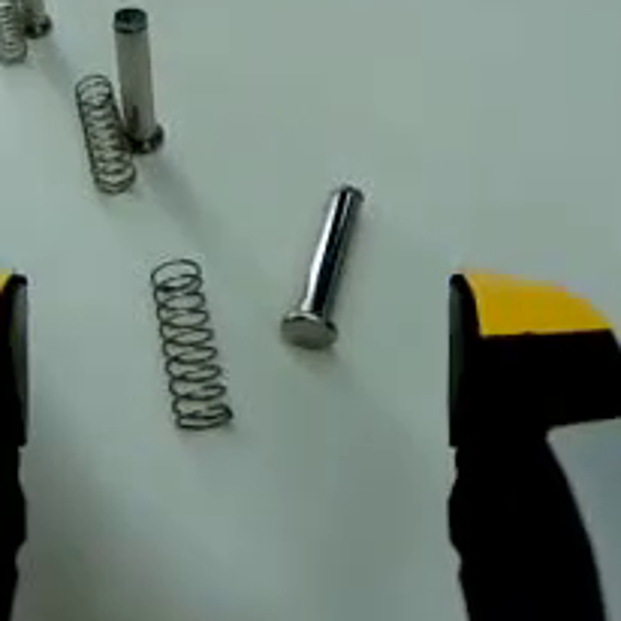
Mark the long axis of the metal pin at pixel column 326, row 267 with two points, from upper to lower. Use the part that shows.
column 348, row 186 and column 302, row 348
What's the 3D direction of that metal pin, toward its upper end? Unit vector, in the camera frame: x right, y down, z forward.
(0.22, -0.78, 0.59)
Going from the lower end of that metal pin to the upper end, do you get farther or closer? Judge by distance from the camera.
Farther
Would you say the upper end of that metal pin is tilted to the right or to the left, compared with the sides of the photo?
Right
